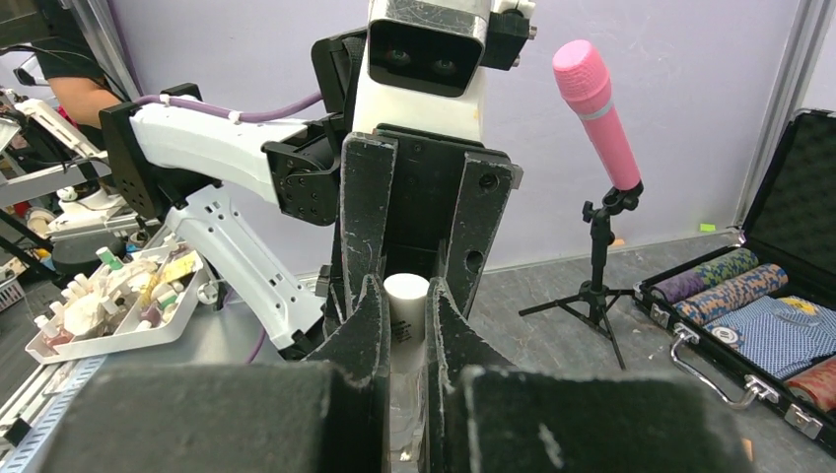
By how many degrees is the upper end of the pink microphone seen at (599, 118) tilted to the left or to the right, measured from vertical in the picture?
To the left by 25 deg

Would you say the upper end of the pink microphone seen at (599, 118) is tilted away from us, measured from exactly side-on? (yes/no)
No

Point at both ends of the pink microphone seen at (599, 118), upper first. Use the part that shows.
(565, 45) and (632, 189)

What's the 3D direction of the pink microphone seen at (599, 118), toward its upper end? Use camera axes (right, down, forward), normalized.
x=-0.58, y=-0.44, z=-0.69

